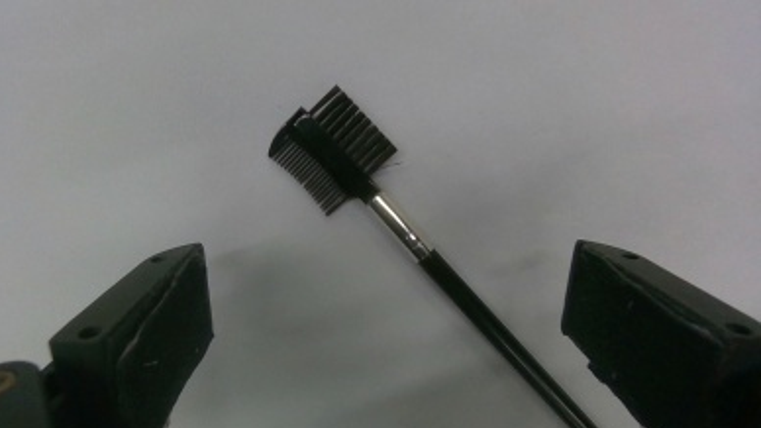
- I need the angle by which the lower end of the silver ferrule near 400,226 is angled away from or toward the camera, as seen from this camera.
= Away by 5 degrees
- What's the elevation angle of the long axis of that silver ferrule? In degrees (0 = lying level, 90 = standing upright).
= 1 degree
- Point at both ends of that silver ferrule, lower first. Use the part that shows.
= 426,256 and 374,196
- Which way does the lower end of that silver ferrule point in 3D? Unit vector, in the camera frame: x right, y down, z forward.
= x=0.66, y=0.75, z=0.04
